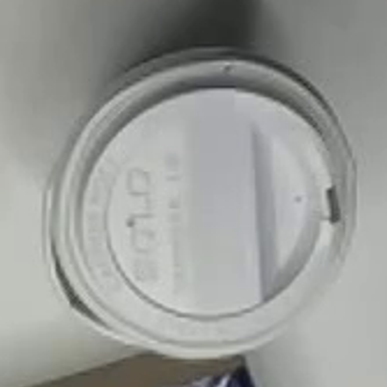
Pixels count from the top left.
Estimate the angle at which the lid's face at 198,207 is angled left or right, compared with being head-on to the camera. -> 9° right
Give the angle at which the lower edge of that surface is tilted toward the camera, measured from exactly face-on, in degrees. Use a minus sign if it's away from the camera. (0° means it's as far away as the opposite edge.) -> -7
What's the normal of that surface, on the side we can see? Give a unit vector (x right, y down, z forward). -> x=0.15, y=0.11, z=-0.98
